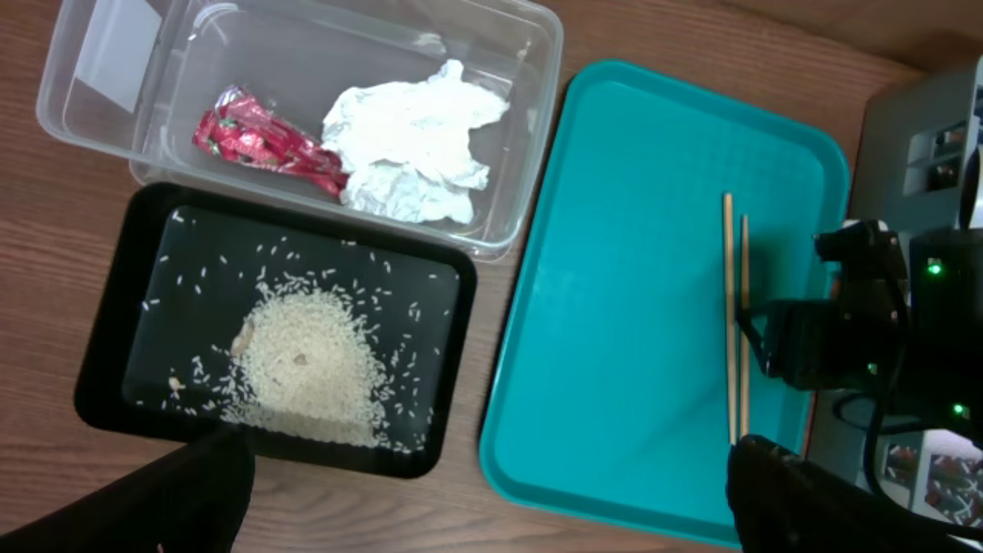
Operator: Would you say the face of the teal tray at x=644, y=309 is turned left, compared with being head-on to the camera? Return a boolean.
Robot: False
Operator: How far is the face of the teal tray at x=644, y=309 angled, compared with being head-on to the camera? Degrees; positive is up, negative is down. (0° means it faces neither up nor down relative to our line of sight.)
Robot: 0
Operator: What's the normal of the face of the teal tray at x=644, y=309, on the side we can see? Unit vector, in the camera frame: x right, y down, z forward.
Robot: [0.16, -0.07, -0.99]
